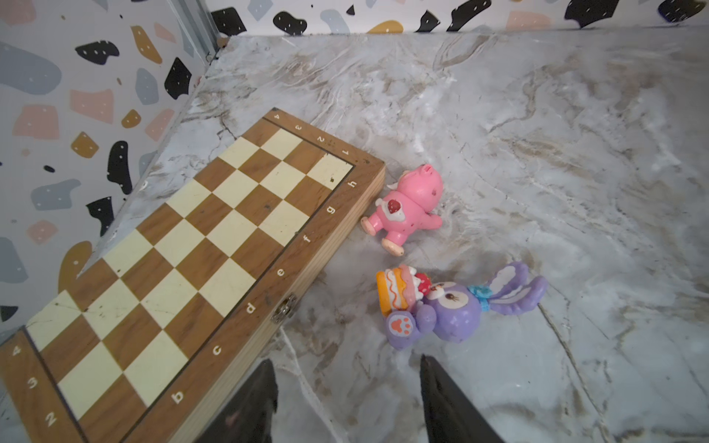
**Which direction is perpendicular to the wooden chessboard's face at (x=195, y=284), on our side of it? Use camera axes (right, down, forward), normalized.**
[-0.05, -0.50, -0.86]

